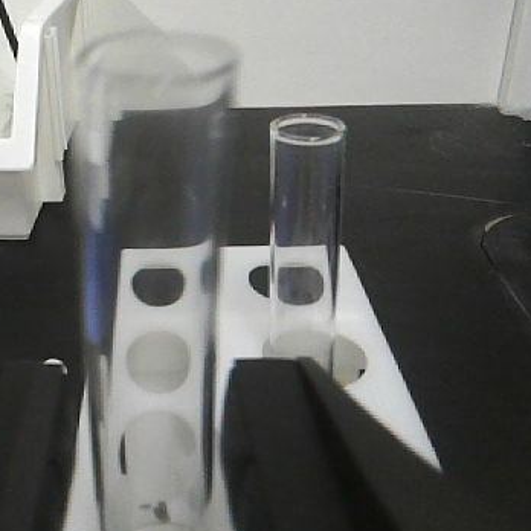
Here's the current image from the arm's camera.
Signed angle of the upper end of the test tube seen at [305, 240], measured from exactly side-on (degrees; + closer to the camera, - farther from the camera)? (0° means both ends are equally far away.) 32
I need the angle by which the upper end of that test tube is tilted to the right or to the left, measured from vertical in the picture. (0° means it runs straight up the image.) 2° right
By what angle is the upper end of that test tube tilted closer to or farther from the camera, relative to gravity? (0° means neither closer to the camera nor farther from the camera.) 1° closer
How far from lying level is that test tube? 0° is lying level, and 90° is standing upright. 88°
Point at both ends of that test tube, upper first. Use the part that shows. [309, 113] and [302, 369]
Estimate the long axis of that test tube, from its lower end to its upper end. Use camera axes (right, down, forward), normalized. [0.00, -0.84, -0.54]
